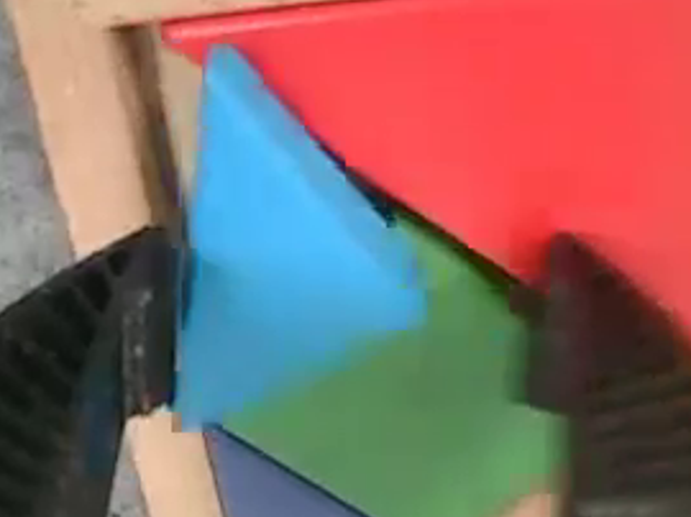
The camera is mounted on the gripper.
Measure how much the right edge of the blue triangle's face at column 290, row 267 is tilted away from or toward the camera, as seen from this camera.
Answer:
Away from the camera by 7 deg
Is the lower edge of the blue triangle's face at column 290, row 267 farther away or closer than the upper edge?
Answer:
Farther away
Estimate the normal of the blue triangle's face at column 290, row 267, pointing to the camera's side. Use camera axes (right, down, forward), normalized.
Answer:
[0.15, 0.44, -0.89]
